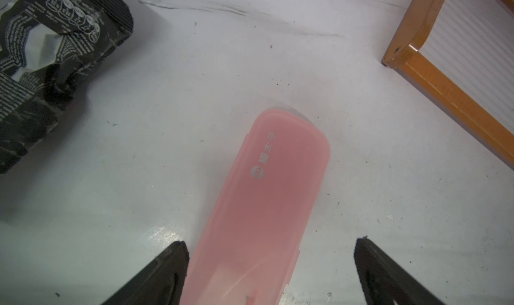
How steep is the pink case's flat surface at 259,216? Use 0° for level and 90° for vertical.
0 degrees
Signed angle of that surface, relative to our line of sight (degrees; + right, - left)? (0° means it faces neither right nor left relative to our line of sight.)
9
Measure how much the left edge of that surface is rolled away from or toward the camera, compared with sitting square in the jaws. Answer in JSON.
{"direction": "toward", "degrees": 11}
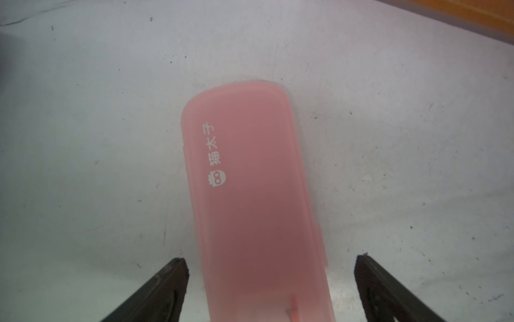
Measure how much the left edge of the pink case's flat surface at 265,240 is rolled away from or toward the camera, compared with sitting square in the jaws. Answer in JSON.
{"direction": "toward", "degrees": 3}
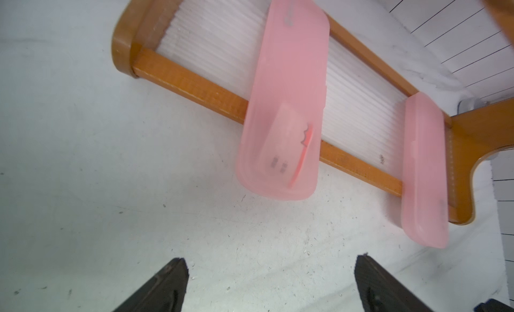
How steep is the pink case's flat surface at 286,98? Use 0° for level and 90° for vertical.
2 degrees
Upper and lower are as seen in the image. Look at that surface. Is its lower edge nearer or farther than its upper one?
nearer
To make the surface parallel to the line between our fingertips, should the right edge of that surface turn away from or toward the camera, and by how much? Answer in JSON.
{"turn": "toward", "degrees": 27}
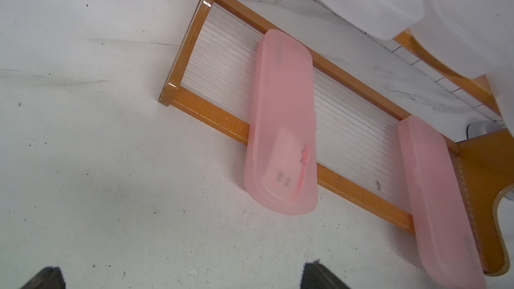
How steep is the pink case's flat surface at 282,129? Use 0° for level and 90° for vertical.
2 degrees
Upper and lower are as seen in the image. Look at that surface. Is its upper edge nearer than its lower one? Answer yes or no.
no
